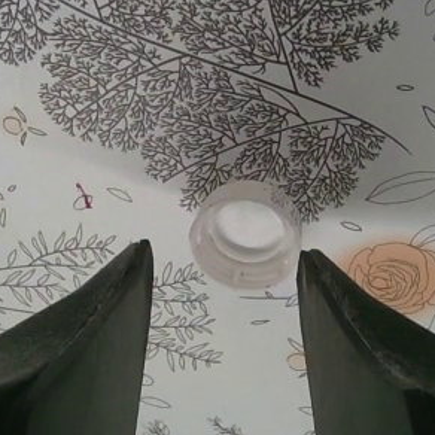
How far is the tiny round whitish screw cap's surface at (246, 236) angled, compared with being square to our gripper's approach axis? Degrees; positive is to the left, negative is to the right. 9
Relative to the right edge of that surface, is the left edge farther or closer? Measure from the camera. Farther.
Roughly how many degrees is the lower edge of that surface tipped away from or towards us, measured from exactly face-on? 33 deg away from us.
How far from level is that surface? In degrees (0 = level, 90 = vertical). 1 deg.
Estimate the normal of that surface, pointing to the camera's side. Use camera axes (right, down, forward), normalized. (-0.16, 0.52, -0.84)
